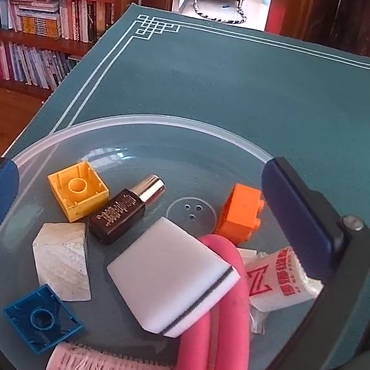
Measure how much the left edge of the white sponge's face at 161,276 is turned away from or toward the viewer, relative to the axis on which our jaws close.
34 degrees away.

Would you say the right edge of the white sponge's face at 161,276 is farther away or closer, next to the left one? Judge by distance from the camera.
Closer.

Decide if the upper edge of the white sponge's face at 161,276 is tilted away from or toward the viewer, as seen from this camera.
Away.

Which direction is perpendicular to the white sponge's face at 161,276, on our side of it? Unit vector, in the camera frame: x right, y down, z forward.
x=-0.47, y=-0.54, z=-0.70

